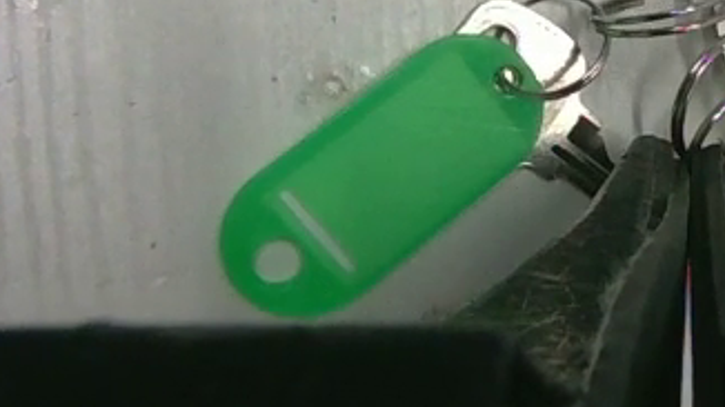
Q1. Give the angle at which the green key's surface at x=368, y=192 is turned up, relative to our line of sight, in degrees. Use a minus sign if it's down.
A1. -6

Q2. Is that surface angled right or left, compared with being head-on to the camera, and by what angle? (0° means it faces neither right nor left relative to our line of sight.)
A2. 1° right

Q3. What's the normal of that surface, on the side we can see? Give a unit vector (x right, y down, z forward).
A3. (0.02, 0.11, -0.99)

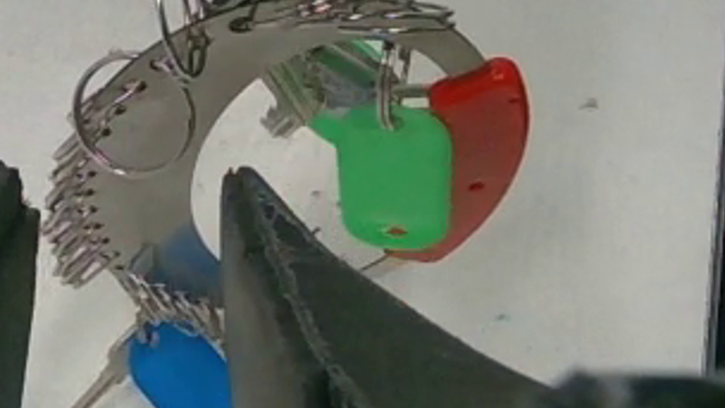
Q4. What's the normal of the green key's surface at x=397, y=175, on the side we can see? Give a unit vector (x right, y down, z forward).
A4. (-0.03, 0.73, -0.68)

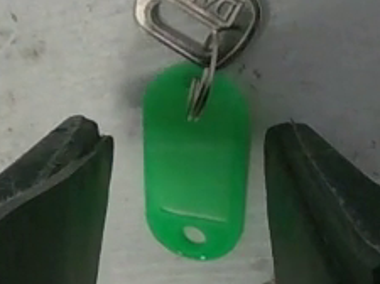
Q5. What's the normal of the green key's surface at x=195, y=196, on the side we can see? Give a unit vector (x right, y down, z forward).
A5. (-0.30, 0.57, -0.77)

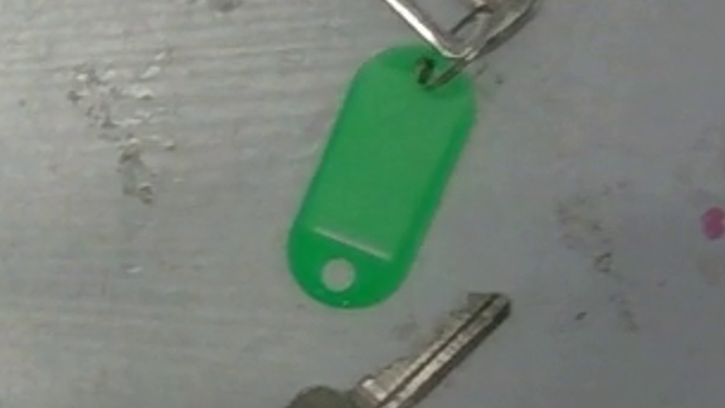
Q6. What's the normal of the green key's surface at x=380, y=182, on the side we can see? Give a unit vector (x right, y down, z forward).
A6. (-0.03, 0.03, -1.00)

